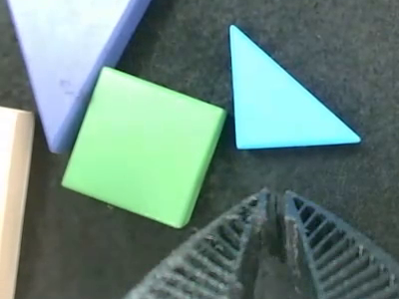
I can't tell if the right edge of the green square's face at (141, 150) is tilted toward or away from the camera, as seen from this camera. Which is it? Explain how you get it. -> Normal (right, down, forward): x=-0.26, y=0.04, z=-0.96
Result: Toward the camera
